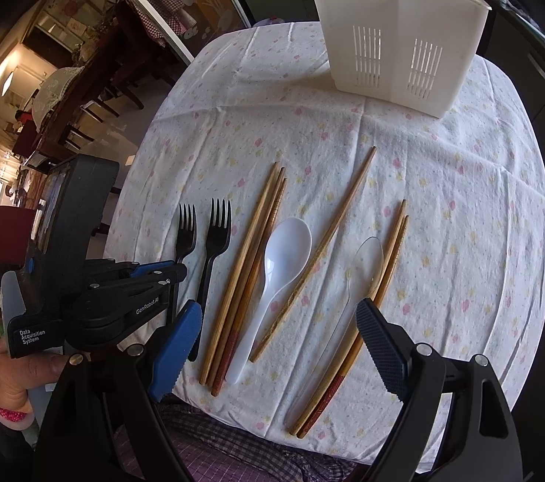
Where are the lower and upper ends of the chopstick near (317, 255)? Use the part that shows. (251, 361) and (375, 146)
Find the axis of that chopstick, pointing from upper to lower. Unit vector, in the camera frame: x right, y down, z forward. [-0.50, 0.87, 0.00]
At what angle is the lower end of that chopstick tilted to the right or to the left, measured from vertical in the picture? 30° left
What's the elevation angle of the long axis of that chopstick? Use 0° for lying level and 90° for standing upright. 1°
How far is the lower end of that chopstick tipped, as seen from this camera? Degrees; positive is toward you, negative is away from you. 3
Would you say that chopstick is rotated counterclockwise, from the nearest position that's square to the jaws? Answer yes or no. No
